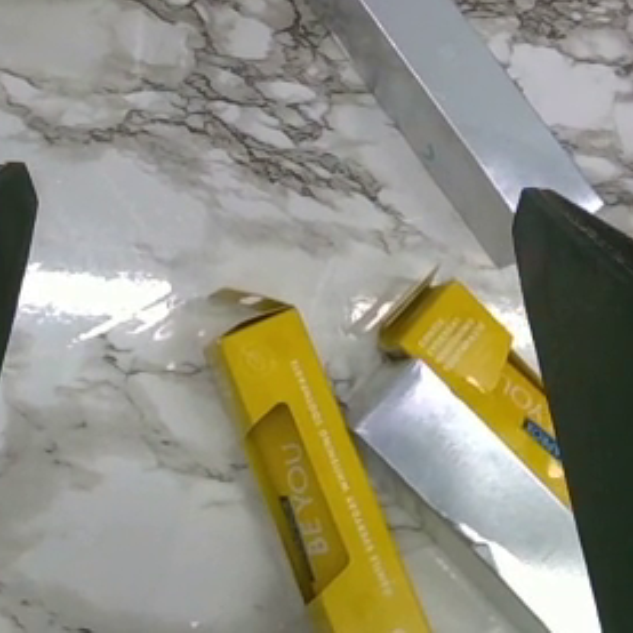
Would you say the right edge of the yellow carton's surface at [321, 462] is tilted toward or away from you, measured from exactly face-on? Away
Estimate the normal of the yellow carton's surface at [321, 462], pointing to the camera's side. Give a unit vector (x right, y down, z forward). x=0.17, y=-0.06, z=-0.98
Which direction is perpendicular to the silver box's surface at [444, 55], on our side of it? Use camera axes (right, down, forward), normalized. x=0.20, y=-0.07, z=-0.98
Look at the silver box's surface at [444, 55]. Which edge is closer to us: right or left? The left edge
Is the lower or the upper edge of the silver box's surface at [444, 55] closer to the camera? The lower edge
